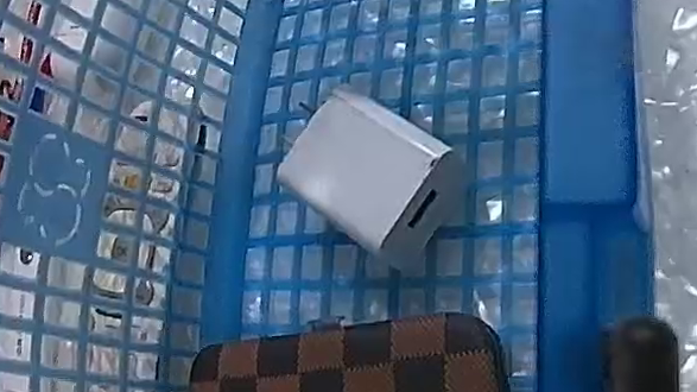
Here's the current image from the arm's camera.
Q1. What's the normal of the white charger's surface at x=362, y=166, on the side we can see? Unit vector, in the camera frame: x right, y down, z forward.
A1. x=-0.46, y=-0.28, z=-0.84

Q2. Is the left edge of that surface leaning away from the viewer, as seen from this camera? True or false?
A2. True.

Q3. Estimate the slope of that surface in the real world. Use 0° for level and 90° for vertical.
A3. 2 deg.

